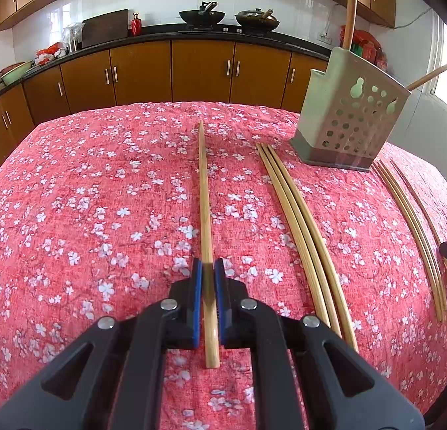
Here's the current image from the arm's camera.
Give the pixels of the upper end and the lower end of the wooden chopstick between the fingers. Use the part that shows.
201,120 and 213,368

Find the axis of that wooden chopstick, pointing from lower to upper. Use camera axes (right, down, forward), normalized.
[-0.09, -0.79, 0.61]

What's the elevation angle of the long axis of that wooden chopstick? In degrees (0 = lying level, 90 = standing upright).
0 deg

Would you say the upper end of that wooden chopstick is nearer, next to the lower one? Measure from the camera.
no

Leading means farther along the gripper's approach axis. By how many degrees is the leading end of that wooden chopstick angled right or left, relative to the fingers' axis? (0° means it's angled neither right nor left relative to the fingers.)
3 deg left

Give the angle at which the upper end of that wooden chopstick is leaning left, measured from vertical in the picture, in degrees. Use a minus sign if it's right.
3

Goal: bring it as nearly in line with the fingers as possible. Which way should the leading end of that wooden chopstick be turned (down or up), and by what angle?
turn it 37 deg down

